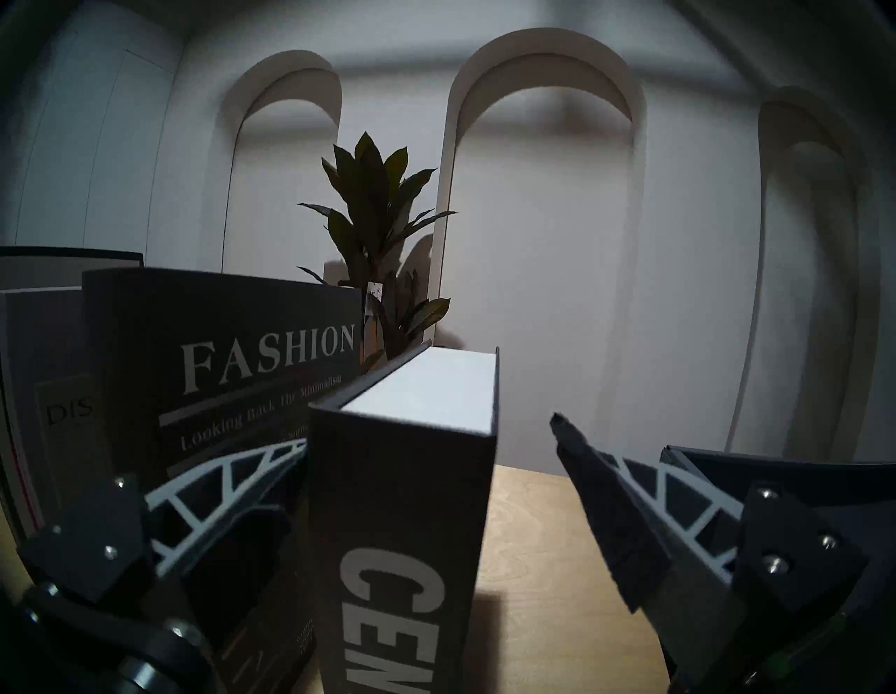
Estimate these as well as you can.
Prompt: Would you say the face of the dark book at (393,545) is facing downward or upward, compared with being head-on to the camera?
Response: Downward.

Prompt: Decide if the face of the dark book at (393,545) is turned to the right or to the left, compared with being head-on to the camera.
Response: To the left.

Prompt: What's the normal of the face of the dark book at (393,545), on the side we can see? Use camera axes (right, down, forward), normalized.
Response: [-0.15, 0.13, -0.98]

